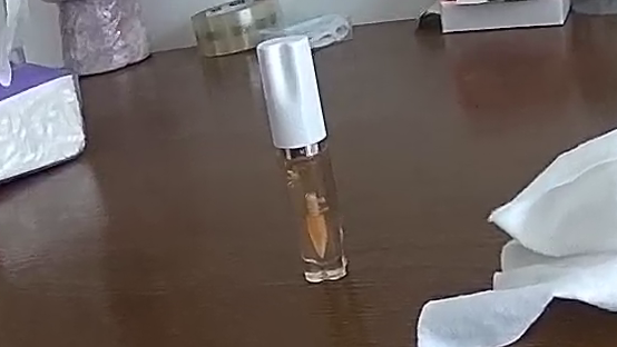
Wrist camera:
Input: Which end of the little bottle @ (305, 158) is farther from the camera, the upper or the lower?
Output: The lower end.
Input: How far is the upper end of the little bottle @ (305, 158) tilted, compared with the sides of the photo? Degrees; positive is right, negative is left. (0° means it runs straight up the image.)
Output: -12
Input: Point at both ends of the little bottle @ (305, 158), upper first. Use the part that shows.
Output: (281, 36) and (332, 281)
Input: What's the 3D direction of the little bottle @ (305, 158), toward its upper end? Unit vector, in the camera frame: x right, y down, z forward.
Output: (-0.19, -0.89, -0.41)
